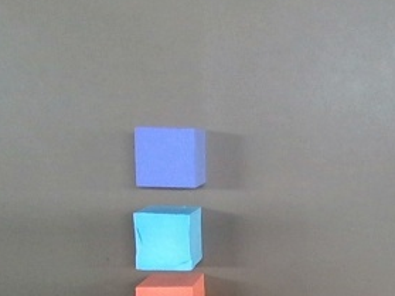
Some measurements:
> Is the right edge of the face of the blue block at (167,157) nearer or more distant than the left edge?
nearer
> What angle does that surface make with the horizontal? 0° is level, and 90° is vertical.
1°
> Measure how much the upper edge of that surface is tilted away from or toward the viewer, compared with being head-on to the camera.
4° toward the viewer
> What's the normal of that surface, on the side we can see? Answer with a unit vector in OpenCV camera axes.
x=-0.21, y=0.04, z=-0.98
